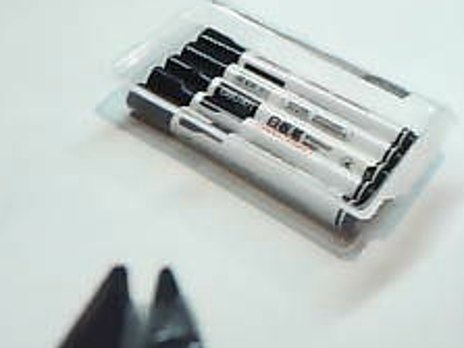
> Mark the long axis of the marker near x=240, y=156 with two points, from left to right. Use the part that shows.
x=127, y=94 and x=356, y=221
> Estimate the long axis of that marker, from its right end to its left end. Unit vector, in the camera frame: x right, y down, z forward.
x=-0.81, y=-0.44, z=0.38
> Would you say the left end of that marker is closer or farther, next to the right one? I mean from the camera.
farther
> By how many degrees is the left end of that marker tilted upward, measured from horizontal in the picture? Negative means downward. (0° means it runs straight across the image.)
29
